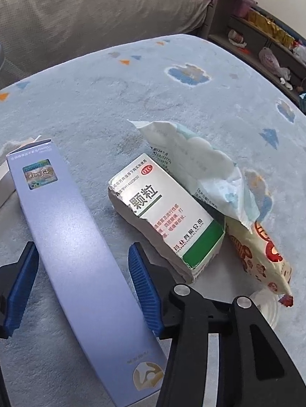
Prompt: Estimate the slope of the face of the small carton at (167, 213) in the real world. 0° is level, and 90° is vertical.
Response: 8°

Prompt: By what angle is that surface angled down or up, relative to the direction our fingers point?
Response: up by 39°

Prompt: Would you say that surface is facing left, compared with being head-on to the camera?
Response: nope

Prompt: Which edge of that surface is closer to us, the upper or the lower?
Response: the lower edge

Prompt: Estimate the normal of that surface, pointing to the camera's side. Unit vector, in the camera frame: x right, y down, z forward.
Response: x=0.21, y=-0.36, z=-0.91

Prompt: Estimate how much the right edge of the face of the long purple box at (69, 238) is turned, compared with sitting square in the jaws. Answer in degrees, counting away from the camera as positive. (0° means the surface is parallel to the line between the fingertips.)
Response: 1

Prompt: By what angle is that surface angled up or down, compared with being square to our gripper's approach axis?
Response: up by 41°

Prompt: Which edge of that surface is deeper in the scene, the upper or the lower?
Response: the upper edge

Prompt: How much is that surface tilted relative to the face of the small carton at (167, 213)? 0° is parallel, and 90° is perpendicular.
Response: 6°

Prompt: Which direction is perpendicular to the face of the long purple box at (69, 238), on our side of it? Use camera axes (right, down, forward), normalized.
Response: x=0.29, y=-0.39, z=-0.87

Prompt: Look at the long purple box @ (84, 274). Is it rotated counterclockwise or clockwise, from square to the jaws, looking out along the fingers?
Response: counterclockwise

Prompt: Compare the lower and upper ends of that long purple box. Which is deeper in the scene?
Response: the upper end

